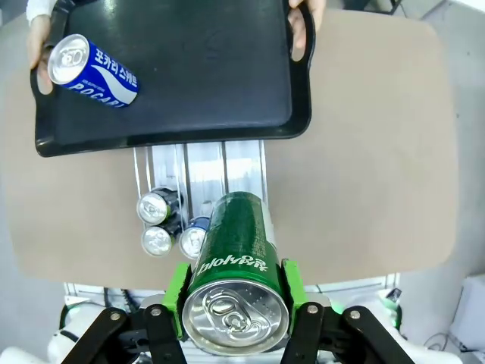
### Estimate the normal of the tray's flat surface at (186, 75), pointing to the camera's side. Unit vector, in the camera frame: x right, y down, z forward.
x=-0.03, y=0.07, z=-1.00

